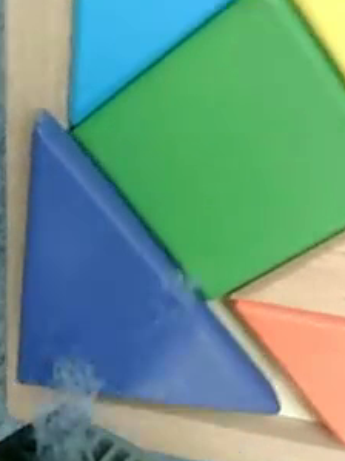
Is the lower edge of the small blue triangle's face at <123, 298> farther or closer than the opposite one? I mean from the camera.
Farther.
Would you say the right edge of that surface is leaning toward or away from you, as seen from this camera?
Toward.
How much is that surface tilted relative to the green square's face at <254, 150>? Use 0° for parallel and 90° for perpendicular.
2°.
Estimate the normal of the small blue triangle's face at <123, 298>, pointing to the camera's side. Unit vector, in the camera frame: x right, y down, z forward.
(-0.09, 0.41, -0.91)
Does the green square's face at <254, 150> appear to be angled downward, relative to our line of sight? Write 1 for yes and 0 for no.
1
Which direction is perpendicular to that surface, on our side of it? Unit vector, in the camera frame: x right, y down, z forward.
(-0.12, 0.38, -0.92)
